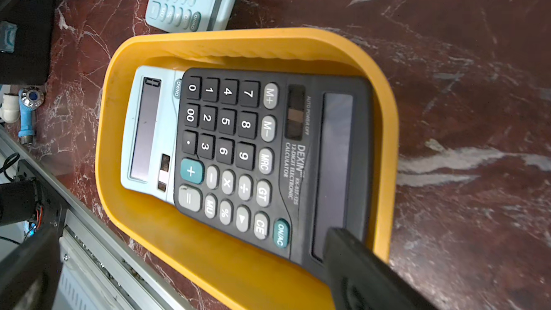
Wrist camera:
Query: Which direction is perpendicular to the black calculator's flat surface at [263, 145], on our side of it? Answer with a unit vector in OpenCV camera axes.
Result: (-0.31, 0.15, -0.94)
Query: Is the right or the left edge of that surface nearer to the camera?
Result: Right.
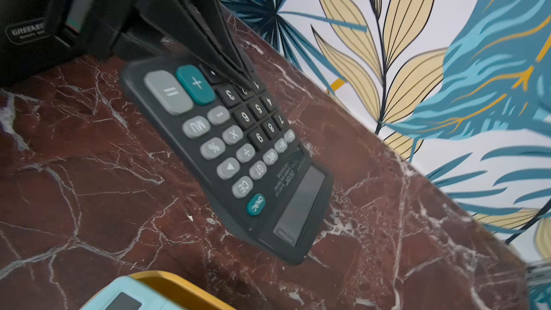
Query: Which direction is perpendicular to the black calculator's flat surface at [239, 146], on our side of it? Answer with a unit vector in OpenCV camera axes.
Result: (0.70, -0.38, -0.60)
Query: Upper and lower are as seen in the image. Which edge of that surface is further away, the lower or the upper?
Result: Upper.
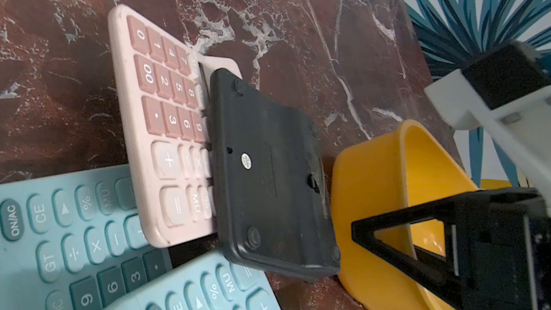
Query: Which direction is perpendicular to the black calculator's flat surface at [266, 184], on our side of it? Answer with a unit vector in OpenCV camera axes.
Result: (0.83, -0.28, -0.49)
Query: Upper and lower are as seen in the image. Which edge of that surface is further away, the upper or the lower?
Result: Upper.
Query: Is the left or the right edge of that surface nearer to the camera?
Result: Left.
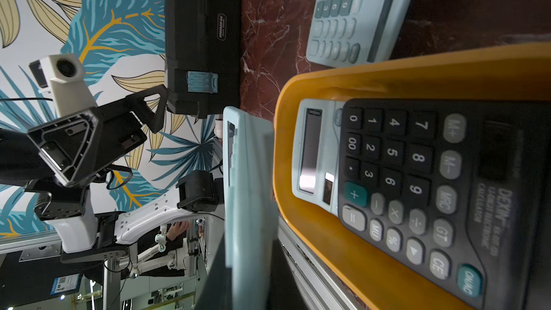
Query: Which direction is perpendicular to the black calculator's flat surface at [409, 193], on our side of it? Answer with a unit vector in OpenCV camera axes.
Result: (-0.79, 0.14, -0.60)
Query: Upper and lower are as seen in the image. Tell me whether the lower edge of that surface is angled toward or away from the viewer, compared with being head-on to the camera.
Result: Away.
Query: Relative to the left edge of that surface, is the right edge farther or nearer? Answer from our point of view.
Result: Nearer.
